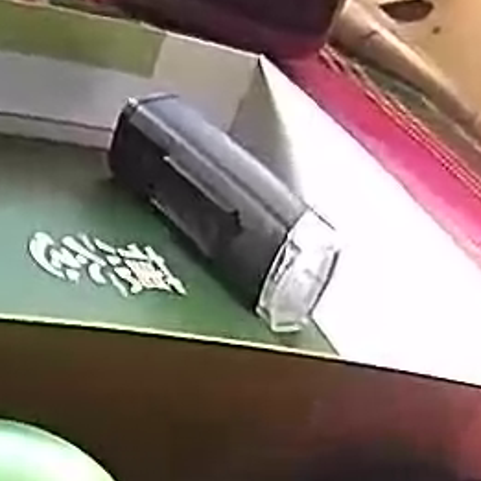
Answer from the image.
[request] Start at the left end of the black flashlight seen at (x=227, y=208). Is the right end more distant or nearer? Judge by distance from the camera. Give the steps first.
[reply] Ends: right (x=328, y=310); left (x=121, y=111)
Axis, left to right (right, down, forward): (0.64, 0.61, -0.46)
Result: Nearer.
